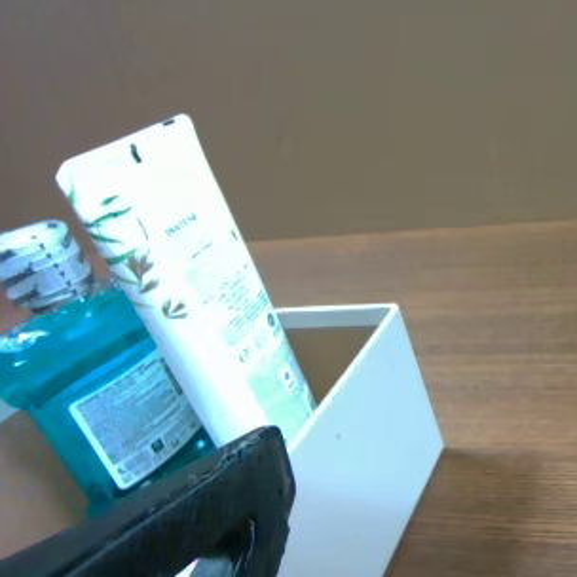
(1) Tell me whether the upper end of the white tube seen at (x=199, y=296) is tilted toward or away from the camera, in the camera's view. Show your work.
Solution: Ends: upper (x=111, y=134); lower (x=280, y=444)
Axis, lower to upper (right, down, forward): x=-0.39, y=-0.88, z=-0.27
Result: Toward the camera
